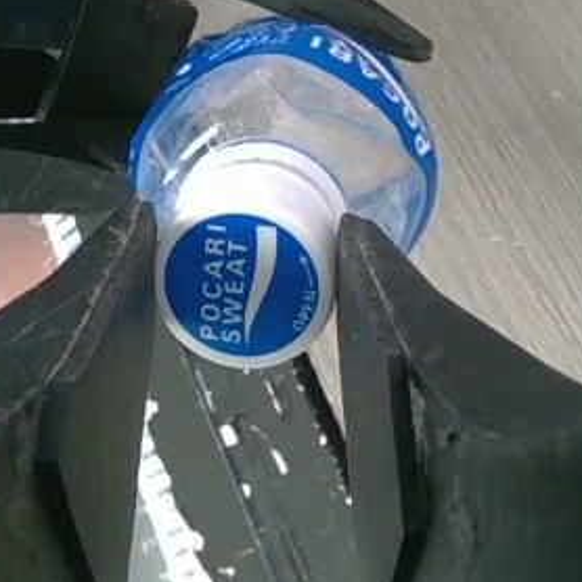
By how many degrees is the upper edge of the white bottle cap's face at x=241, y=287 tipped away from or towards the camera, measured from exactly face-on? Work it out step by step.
Normal (right, down, forward): (-0.06, 0.43, -0.90)
Result: 25 deg towards the camera
